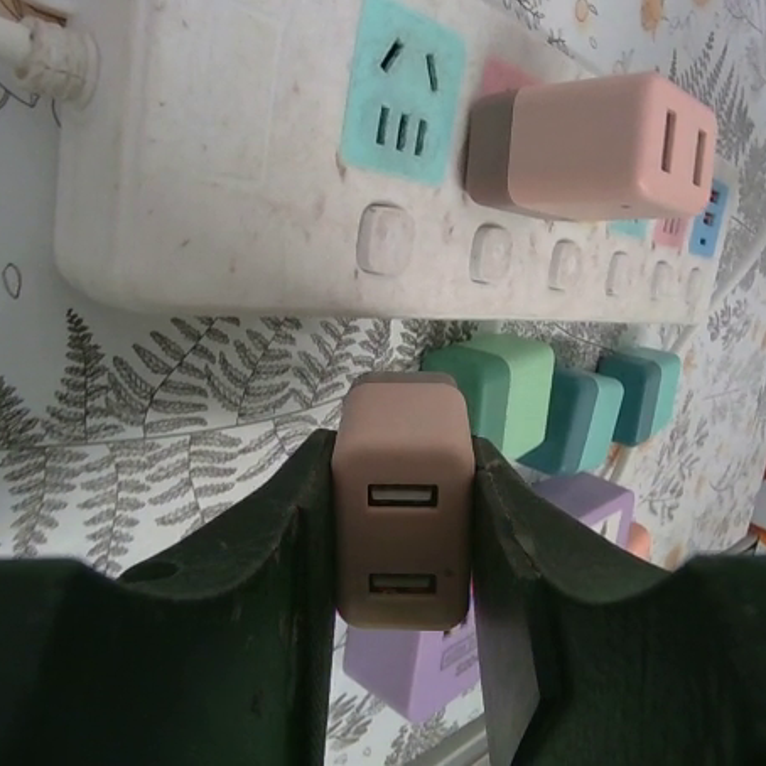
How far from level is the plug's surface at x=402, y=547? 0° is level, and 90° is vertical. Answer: 51 degrees.
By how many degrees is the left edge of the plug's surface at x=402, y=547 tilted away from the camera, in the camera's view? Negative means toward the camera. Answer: 4
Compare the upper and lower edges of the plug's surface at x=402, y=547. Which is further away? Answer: Lower.
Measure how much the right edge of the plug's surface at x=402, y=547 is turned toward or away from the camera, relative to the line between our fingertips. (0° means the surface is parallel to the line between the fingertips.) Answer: Toward by 3 degrees.
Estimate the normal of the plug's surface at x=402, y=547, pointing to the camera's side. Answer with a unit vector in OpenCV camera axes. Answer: (-0.09, 0.25, -0.96)
